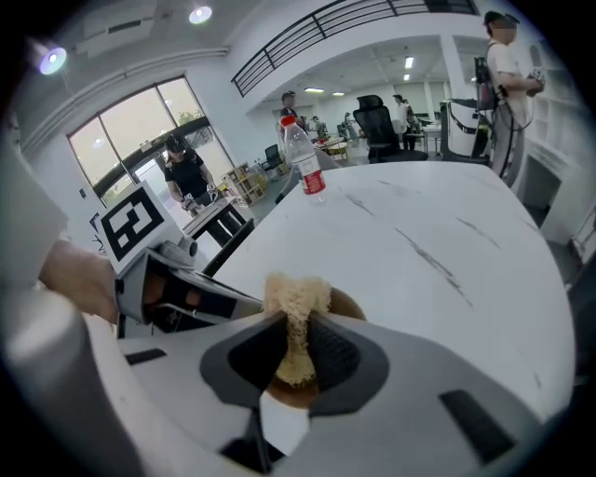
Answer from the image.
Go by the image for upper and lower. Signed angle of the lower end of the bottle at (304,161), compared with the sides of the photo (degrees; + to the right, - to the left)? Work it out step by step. Ends: lower (319,203); upper (285,116)
Result: 21
